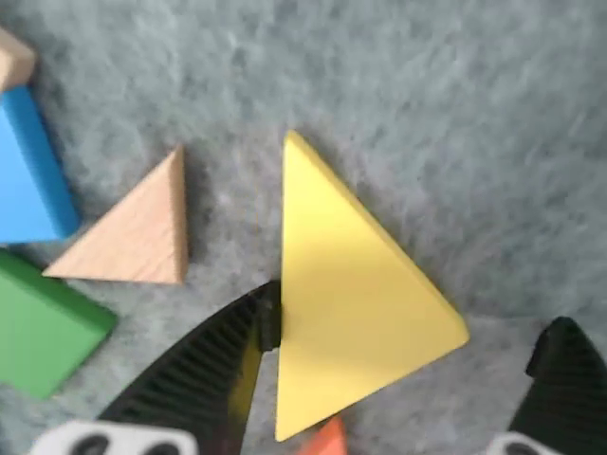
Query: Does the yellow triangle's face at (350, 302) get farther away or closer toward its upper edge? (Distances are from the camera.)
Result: closer
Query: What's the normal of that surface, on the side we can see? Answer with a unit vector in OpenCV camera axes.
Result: (-0.08, 0.46, -0.88)
